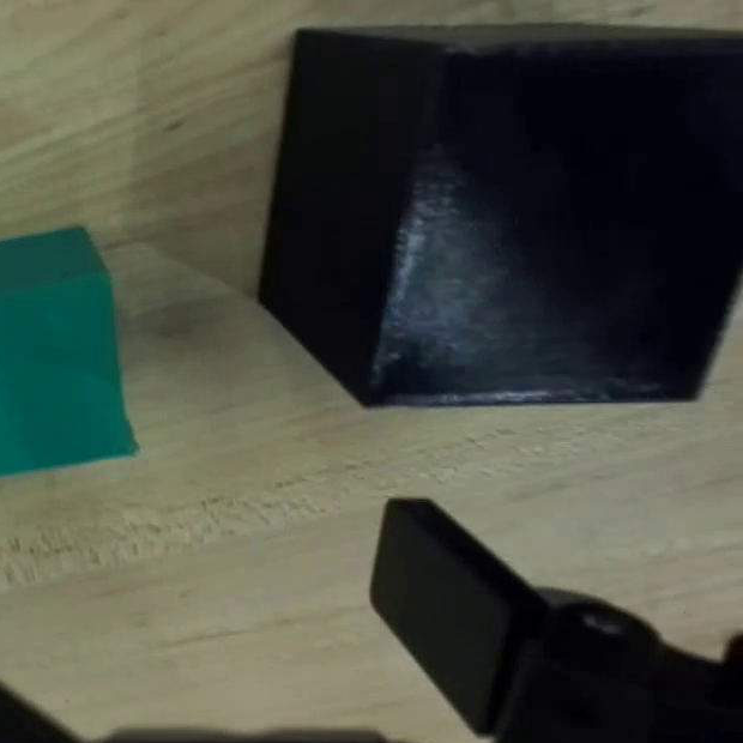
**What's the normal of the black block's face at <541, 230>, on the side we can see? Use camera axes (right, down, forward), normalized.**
x=0.35, y=0.39, z=-0.85

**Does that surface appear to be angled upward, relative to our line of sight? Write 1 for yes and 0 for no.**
0

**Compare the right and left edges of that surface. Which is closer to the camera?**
Left.

